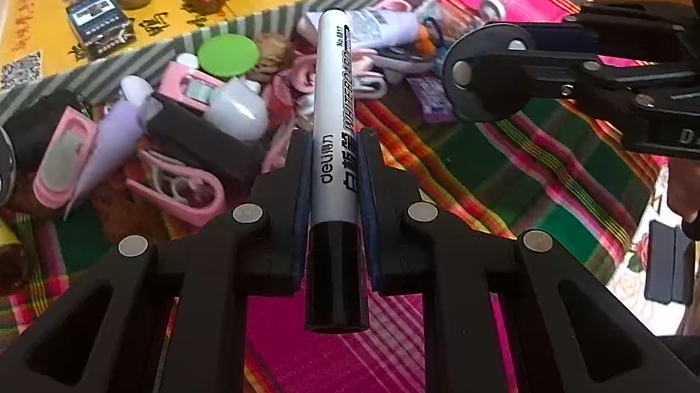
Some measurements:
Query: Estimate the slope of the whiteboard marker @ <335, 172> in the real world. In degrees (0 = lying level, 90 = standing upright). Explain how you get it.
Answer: Ends: upper <333, 10>; lower <337, 332>
Axis, lower to upper (right, down, forward): x=-0.03, y=-0.89, z=0.45
Up: x=0.14, y=-0.45, z=-0.88
Result: 0°.
